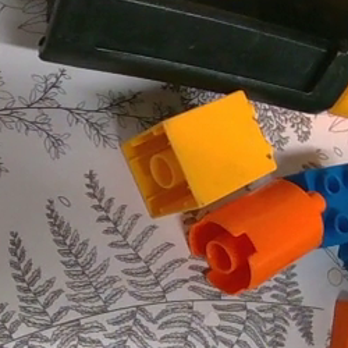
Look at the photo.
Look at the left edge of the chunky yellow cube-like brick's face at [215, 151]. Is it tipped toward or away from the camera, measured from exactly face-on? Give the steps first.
Normal (right, down, forward): x=0.54, y=-0.20, z=-0.82
Result: toward the camera
